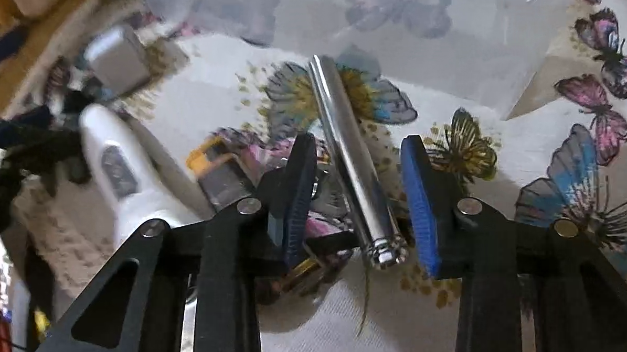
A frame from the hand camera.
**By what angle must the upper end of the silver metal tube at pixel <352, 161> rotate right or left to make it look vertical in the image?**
Turn it right by 18°

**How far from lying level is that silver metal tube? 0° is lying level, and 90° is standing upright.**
4°

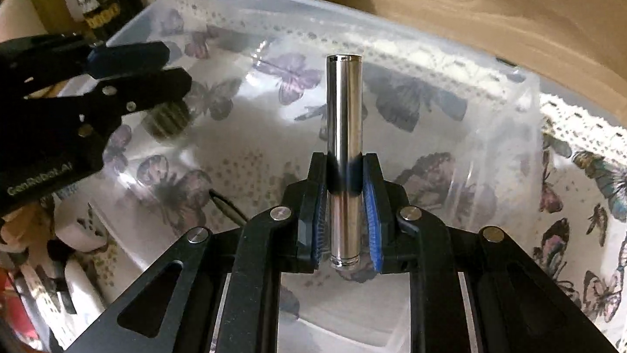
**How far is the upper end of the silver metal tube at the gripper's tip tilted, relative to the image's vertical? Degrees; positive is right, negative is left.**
0

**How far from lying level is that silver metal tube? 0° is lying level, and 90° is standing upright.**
36°

